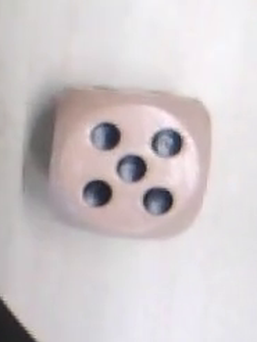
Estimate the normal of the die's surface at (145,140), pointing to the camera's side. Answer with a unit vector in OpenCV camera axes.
x=0.11, y=0.12, z=-0.99
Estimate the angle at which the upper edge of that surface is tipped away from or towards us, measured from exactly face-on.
towards us by 4°
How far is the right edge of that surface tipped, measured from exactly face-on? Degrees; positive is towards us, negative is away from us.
-8
